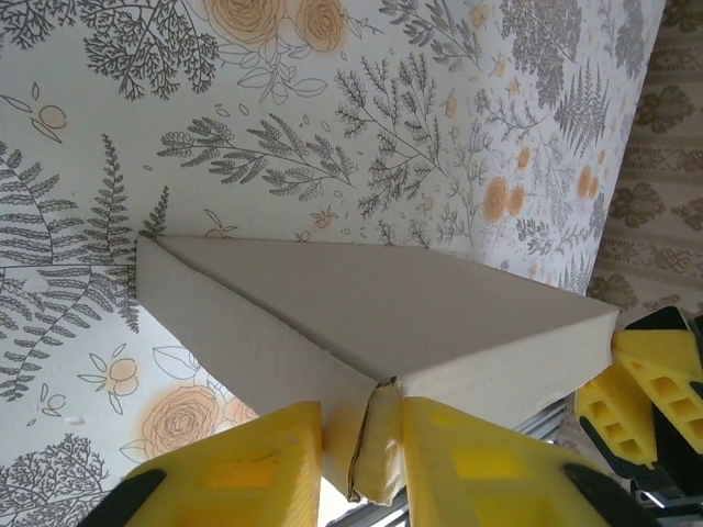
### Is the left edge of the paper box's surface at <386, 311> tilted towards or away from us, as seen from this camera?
towards

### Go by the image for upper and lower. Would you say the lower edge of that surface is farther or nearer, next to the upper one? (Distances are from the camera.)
nearer

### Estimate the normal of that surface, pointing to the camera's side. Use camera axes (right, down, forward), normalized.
[0.19, -0.96, -0.20]

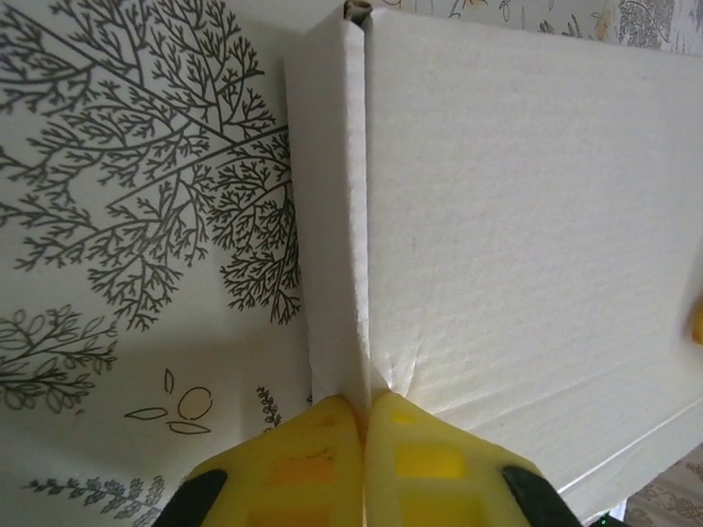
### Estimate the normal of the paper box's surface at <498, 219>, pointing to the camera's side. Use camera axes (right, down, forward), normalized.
[0.56, 0.21, -0.80]

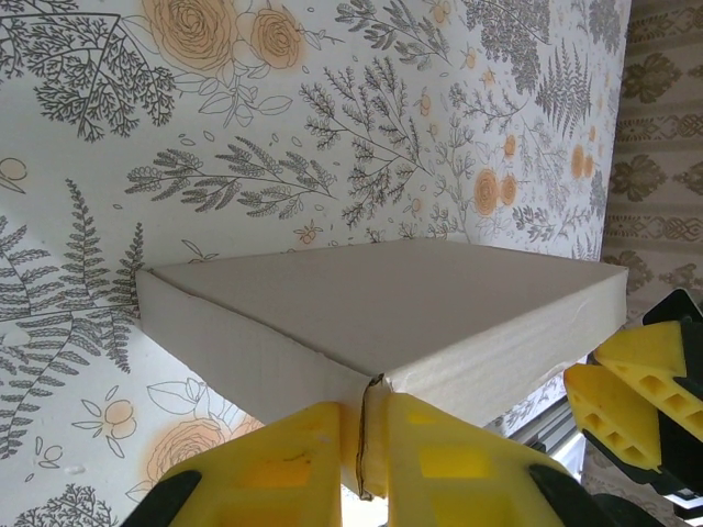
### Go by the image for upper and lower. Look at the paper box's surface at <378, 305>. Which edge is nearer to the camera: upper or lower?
lower

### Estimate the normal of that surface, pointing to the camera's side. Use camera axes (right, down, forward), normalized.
[0.05, -0.98, -0.20]

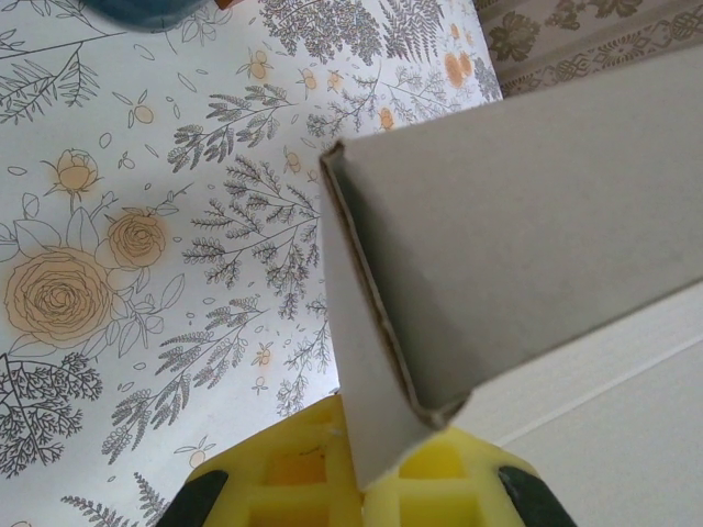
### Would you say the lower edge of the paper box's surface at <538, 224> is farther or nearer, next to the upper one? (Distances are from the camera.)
nearer

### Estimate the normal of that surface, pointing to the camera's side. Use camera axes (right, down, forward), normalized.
[-0.04, -0.51, -0.86]

